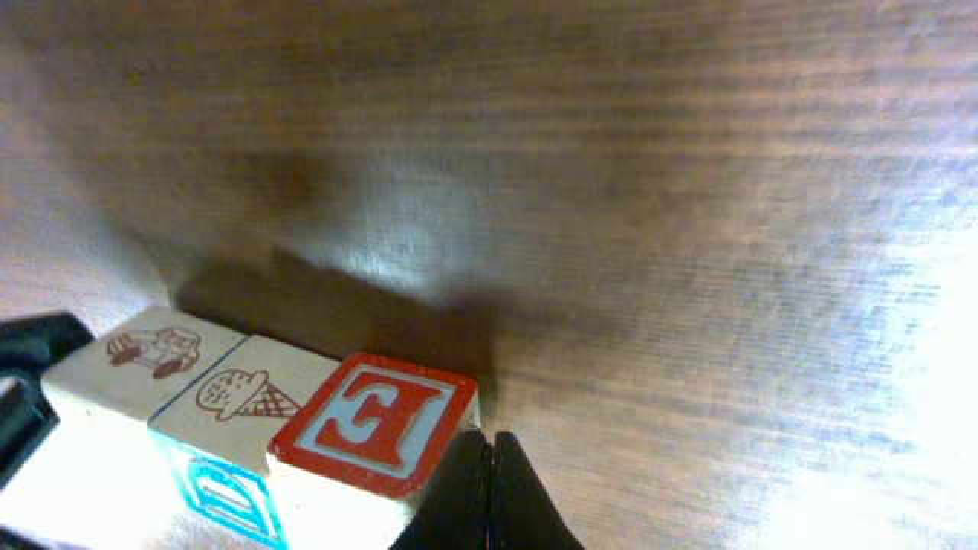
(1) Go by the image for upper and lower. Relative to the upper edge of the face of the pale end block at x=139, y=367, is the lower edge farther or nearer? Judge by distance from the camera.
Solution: nearer
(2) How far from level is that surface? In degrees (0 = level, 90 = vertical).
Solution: 89 degrees
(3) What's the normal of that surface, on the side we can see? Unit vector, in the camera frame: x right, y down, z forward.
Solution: x=0.07, y=-0.82, z=-0.56
